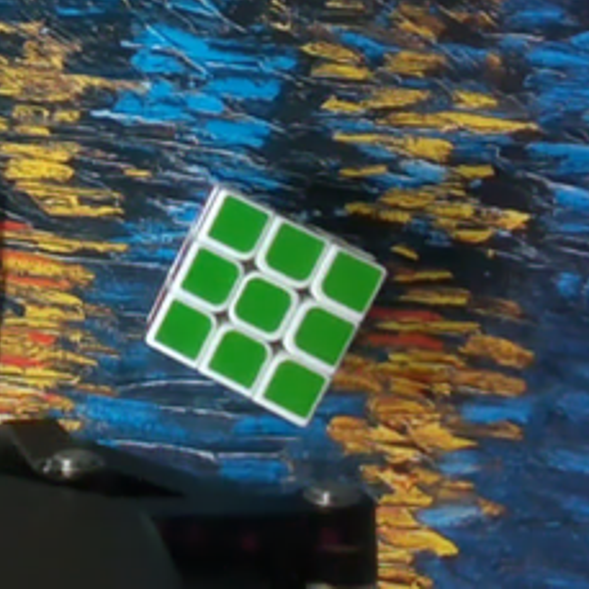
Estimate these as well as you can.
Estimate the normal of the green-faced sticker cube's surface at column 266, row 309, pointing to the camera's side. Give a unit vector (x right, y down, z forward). (0.12, 0.15, -0.98)
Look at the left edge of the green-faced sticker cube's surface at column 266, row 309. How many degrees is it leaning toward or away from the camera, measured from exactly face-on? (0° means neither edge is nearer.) 6° toward
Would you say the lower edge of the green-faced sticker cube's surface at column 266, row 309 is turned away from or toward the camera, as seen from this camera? away
